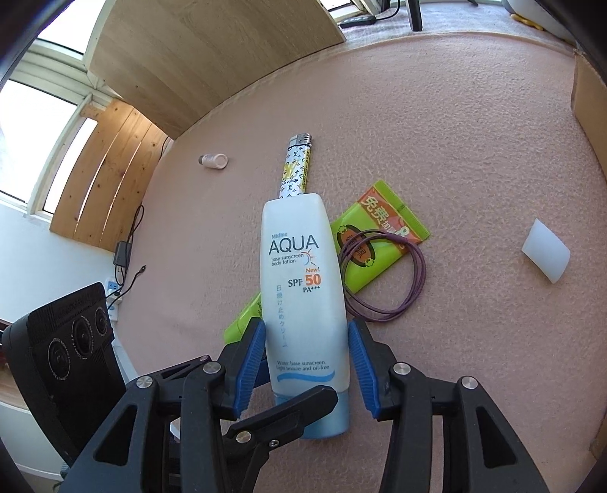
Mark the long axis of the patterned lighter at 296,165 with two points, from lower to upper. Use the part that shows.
291,199 and 301,132
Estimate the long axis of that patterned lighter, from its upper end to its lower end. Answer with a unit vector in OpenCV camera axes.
(-0.10, 0.95, -0.29)
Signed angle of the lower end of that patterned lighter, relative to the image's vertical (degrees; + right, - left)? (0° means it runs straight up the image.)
-9
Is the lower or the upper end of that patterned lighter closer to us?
Lower.
